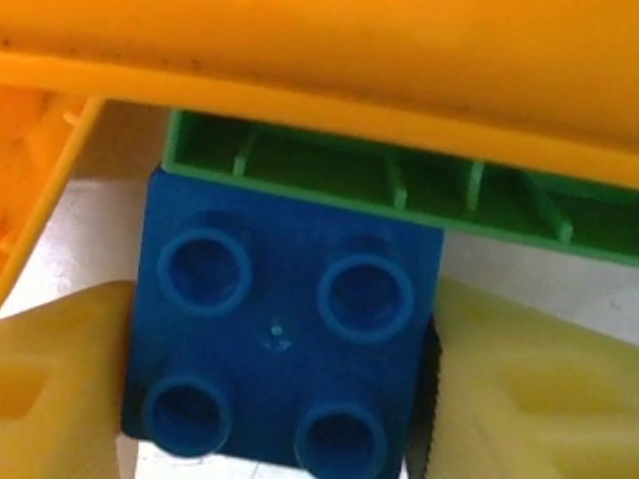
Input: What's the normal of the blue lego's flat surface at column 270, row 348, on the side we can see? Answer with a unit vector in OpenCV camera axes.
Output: (0.00, 0.33, -0.94)
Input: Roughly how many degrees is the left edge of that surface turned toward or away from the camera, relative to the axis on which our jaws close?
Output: Away from the camera by 4 degrees.
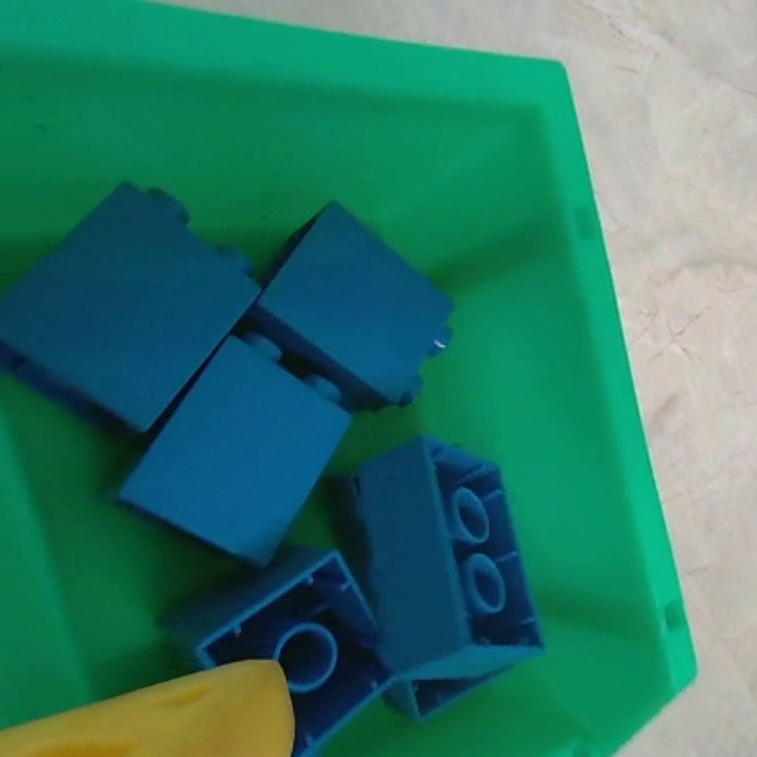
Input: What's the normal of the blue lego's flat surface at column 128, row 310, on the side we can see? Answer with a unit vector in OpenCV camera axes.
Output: (0.39, -0.11, -0.91)
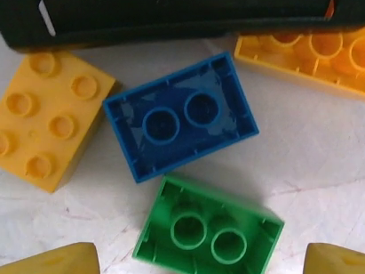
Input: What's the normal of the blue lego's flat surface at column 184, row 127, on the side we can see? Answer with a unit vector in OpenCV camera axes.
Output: (0.03, 0.00, -1.00)
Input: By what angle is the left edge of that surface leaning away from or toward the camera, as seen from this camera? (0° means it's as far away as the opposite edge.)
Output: Toward the camera by 2 degrees.
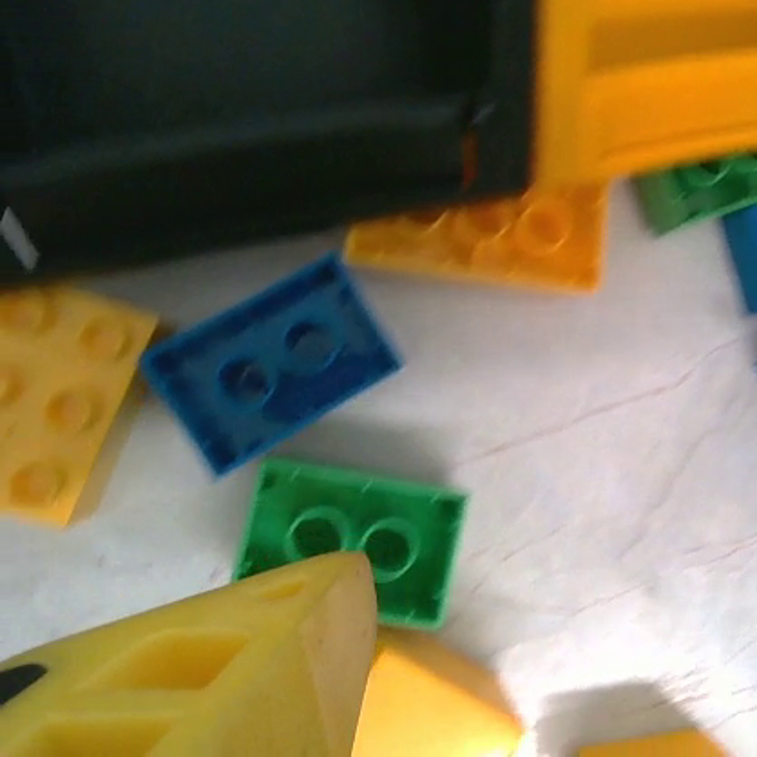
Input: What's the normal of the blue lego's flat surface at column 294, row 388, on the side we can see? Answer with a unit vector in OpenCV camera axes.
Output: (-0.02, -0.01, -1.00)
